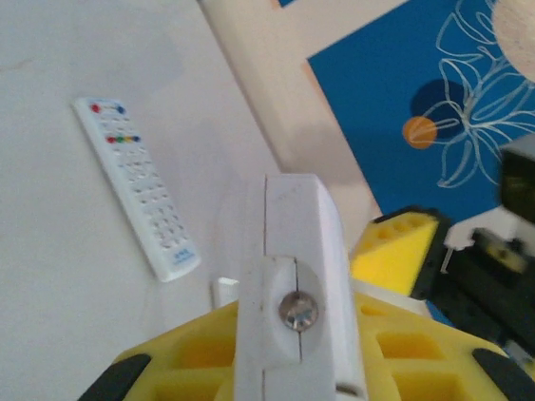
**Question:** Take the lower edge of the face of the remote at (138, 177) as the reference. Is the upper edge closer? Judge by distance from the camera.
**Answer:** nope

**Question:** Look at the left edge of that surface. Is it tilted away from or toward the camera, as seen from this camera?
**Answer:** toward

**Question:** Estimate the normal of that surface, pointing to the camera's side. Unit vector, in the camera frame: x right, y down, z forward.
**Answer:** (0.79, -0.42, -0.45)

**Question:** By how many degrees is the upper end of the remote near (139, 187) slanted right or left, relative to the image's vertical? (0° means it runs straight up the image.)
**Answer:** 26° left

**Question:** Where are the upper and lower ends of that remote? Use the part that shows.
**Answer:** (94, 93) and (182, 275)

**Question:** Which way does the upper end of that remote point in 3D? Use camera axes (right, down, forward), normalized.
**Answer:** (-0.45, -0.89, 0.03)

